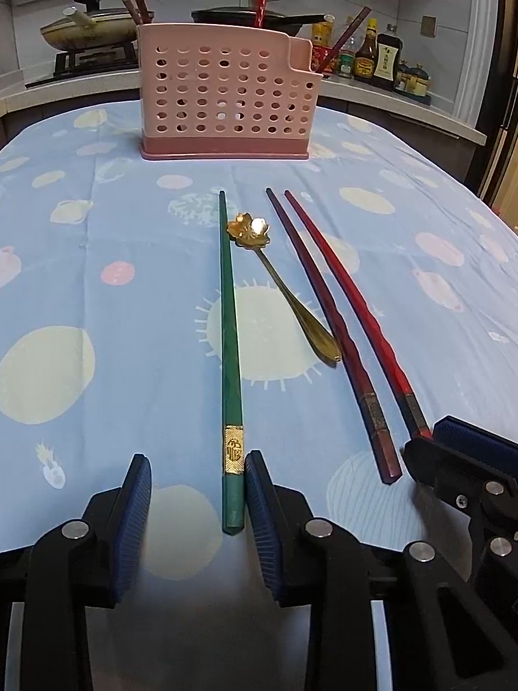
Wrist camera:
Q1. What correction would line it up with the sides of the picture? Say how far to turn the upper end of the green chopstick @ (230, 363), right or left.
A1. turn it 2° right

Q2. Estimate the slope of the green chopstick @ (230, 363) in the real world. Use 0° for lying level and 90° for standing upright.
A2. 0°

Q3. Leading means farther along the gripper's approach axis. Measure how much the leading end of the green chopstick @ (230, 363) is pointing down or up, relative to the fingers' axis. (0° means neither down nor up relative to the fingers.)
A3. 39° up

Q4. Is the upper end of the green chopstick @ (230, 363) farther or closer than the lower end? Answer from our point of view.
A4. farther

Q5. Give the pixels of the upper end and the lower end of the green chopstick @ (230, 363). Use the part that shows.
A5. (220, 191) and (234, 535)

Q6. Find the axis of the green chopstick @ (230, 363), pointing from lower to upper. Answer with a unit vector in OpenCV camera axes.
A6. [-0.08, -0.76, 0.64]

